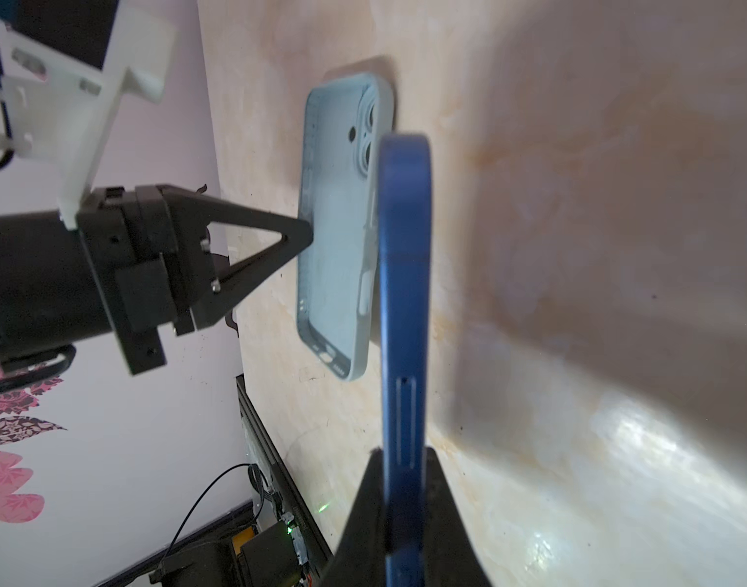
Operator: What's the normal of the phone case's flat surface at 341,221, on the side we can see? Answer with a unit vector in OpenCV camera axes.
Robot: (-0.80, 0.14, -0.59)
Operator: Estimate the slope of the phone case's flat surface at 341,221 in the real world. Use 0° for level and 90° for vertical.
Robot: 5 deg
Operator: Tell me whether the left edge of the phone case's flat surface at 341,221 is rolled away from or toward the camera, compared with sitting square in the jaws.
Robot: away from the camera
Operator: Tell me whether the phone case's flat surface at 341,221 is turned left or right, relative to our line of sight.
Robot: left
